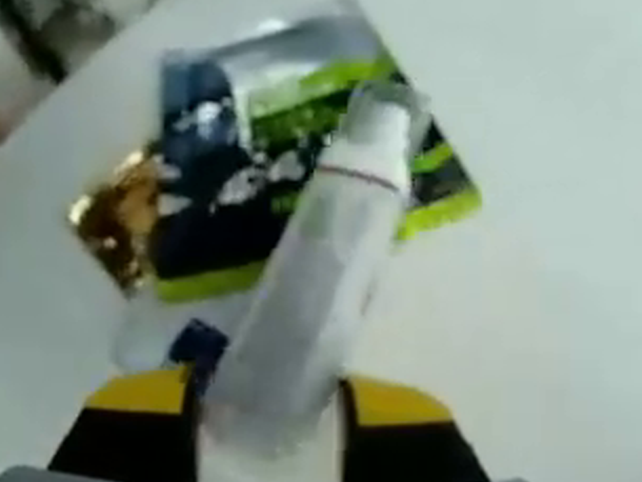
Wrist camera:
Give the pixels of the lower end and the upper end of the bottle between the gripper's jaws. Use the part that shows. 244,450 and 395,82
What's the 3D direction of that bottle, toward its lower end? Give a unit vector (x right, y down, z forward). [-0.36, 0.87, -0.33]
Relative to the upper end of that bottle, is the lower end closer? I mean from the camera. yes
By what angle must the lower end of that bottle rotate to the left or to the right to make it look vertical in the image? turn it 22 degrees right
